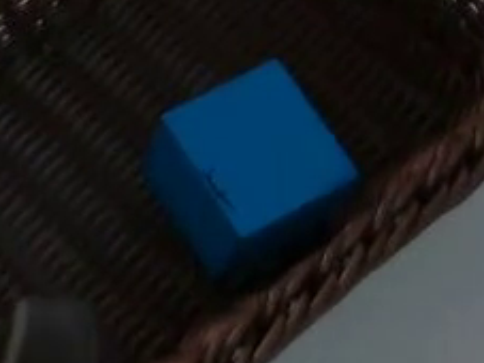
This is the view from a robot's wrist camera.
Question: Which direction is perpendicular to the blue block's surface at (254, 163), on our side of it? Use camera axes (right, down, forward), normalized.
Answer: [0.15, -0.44, -0.89]

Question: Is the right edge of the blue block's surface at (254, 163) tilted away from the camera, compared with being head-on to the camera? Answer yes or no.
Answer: Yes

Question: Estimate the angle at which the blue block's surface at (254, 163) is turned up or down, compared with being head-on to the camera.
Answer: 27 degrees up

